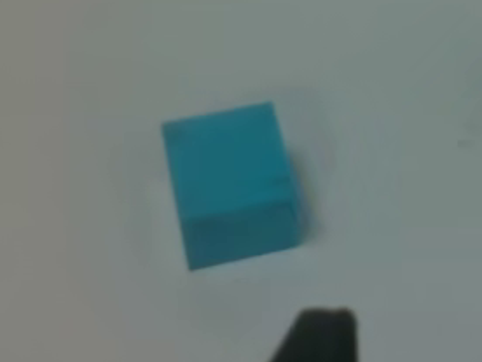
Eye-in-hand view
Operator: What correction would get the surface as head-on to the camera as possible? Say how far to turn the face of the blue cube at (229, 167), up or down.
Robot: turn it 31° down
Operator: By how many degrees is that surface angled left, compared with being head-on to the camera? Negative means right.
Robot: 3
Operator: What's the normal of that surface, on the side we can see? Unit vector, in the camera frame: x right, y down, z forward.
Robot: x=-0.03, y=-0.50, z=-0.87
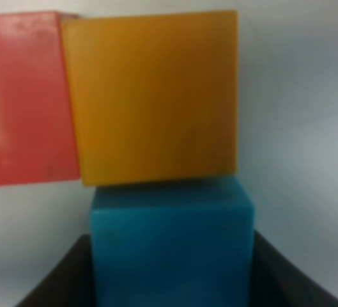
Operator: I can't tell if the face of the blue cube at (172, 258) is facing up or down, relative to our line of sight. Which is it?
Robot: down
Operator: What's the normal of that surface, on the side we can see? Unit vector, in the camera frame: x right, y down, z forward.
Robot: x=0.06, y=0.25, z=-0.97
